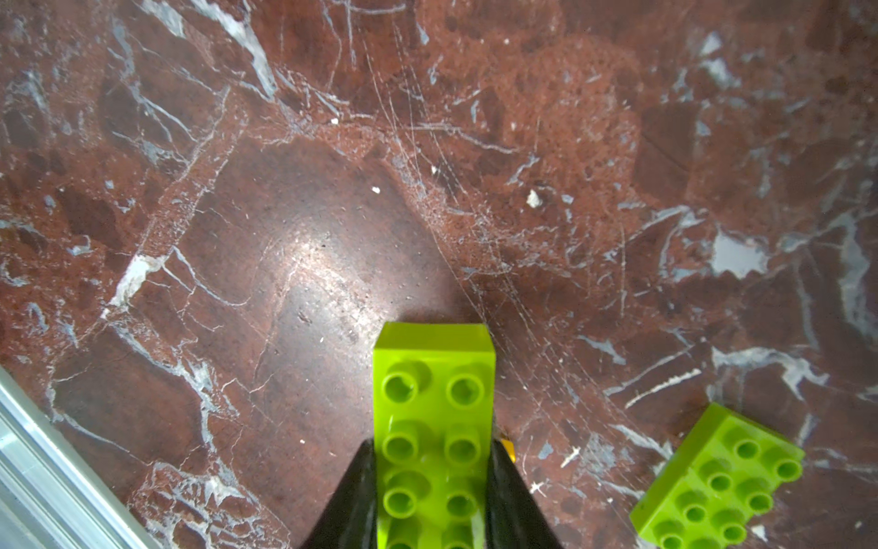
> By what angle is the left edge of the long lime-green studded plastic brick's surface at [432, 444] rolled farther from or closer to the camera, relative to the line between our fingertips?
2 deg farther
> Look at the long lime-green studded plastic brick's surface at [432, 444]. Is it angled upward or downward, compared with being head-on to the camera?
Down
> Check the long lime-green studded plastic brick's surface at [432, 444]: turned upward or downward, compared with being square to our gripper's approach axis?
Up
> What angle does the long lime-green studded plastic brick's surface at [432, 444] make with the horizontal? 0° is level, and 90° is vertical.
6 deg
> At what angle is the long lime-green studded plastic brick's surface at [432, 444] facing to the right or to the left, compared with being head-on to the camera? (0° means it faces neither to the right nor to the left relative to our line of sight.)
2 deg left
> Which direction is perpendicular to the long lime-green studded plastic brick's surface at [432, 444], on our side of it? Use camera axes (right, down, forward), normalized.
[-0.01, 0.18, -0.98]
